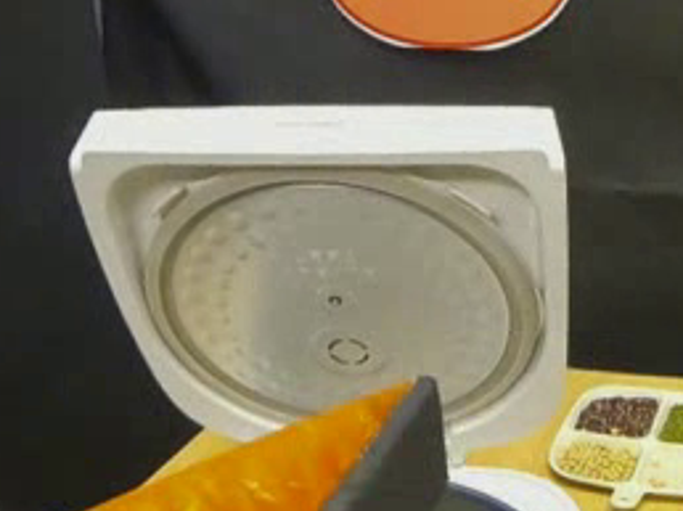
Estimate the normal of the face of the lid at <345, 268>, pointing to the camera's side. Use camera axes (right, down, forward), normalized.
[-0.10, 0.64, -0.76]
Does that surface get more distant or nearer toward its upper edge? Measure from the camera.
nearer
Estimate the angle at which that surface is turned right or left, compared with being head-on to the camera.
7 degrees left
